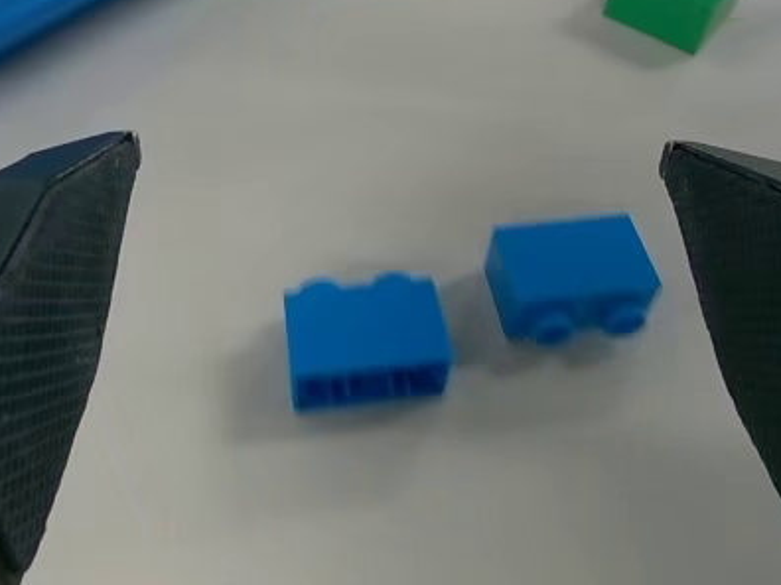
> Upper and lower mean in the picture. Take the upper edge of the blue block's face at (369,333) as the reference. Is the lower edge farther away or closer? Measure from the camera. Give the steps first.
Normal (right, down, forward): x=0.07, y=-0.52, z=-0.85
Result: Closer
